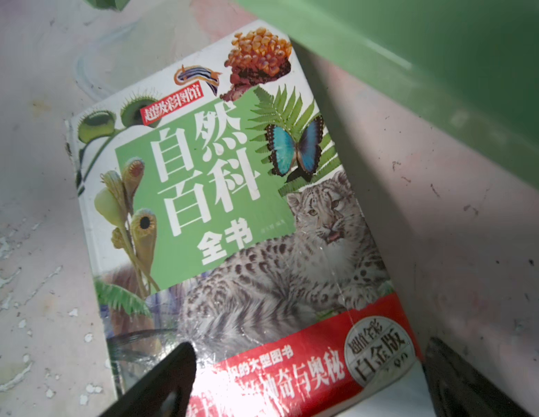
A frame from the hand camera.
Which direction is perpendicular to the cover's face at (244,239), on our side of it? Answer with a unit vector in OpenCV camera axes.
x=-0.29, y=-0.17, z=-0.94
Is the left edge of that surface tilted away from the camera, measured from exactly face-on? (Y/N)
Y
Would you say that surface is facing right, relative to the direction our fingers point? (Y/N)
N
